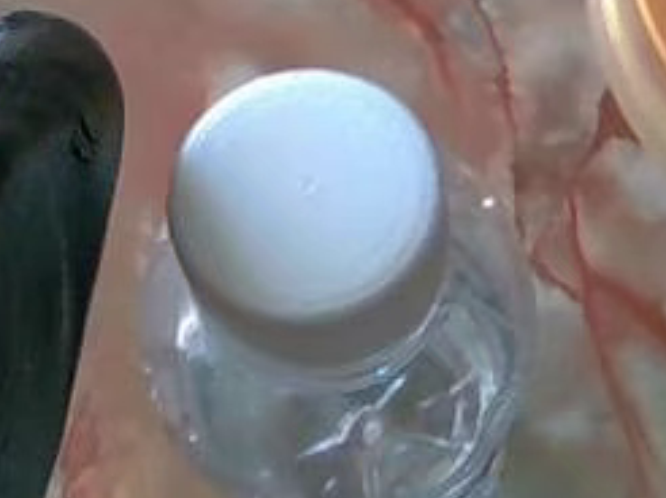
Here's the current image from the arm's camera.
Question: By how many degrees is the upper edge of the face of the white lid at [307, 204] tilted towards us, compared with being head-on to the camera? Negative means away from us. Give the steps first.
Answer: Normal (right, down, forward): (-0.02, -0.32, -0.95)
Result: -21

